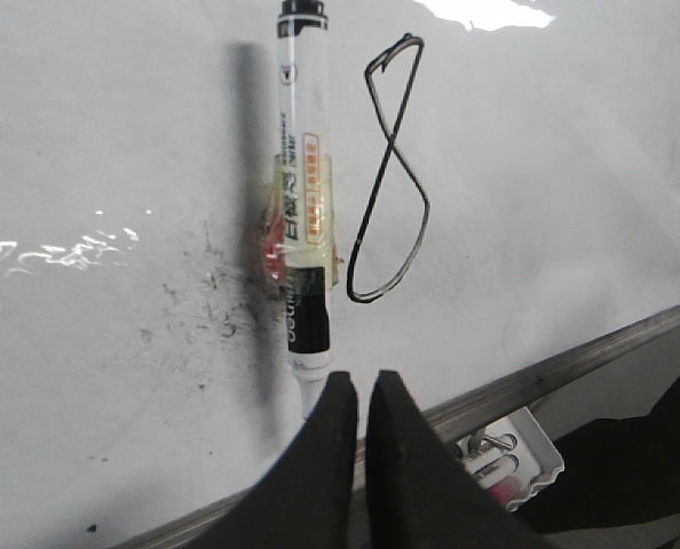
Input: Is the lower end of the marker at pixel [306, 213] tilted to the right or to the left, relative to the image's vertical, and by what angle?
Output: 2° right
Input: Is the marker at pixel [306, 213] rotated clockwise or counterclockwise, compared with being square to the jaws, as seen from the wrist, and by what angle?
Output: 3° CCW
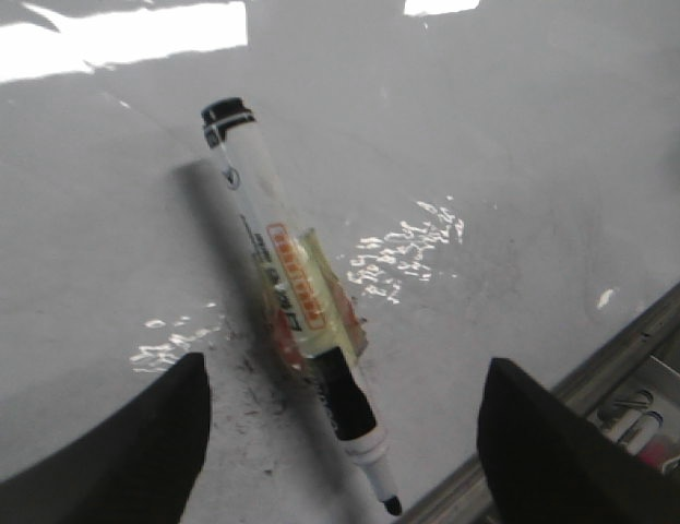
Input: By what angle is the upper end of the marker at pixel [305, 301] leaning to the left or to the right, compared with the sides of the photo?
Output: 23° left
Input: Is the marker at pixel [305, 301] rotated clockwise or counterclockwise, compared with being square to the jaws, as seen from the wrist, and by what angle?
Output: 25° CCW
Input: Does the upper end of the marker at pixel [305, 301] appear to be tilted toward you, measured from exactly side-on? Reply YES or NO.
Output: YES
